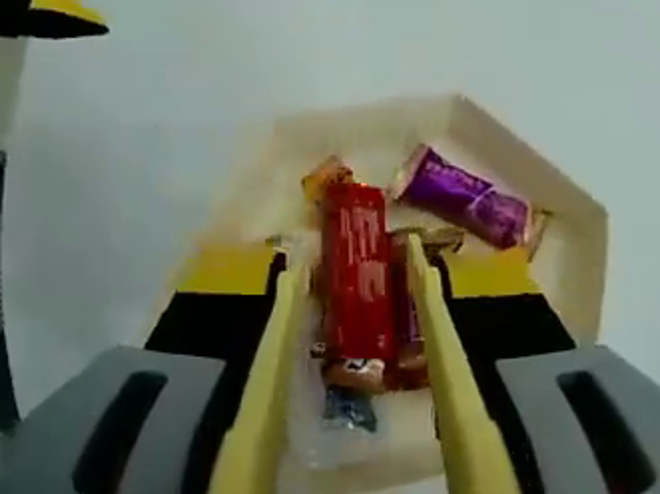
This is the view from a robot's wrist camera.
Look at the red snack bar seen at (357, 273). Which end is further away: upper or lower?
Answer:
upper
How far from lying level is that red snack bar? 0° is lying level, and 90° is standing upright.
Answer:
1 degree
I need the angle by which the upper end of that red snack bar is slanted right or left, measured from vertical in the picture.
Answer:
2 degrees left
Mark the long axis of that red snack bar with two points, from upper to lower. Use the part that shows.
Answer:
(354, 183) and (360, 363)
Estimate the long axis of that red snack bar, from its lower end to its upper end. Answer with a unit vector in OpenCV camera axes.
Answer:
x=0.00, y=-0.93, z=0.37
